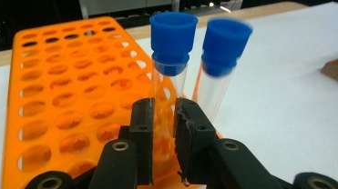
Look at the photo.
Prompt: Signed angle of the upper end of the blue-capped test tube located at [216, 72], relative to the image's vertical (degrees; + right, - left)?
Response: 16

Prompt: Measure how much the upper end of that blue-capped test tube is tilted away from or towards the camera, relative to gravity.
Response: Towards by 10 deg

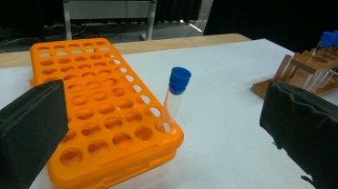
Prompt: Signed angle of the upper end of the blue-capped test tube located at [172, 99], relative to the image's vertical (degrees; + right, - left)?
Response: 17

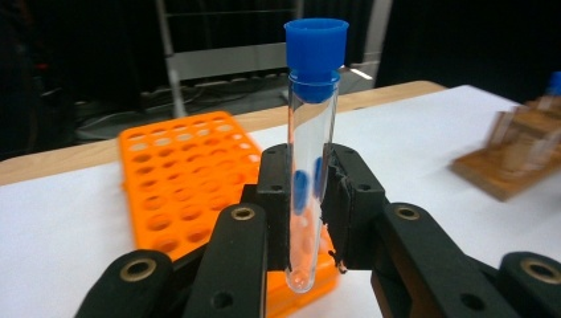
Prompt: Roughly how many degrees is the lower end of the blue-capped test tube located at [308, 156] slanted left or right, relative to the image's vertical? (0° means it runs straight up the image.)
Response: Left by 3 deg

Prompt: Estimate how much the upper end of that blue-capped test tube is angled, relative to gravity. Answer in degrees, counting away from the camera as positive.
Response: 3

